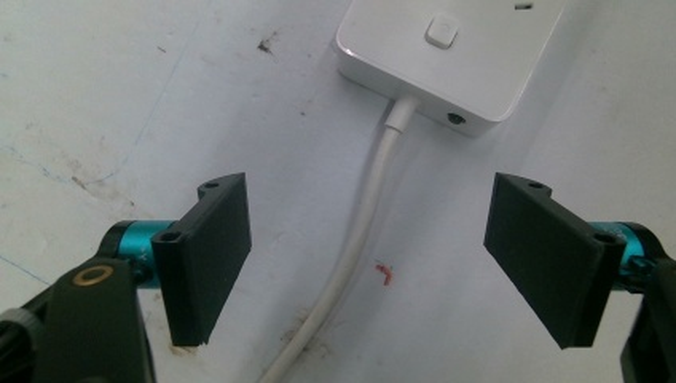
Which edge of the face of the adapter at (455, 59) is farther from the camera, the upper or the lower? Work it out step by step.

Normal (right, down, forward): [-0.05, -0.08, -1.00]
Result: Upper.

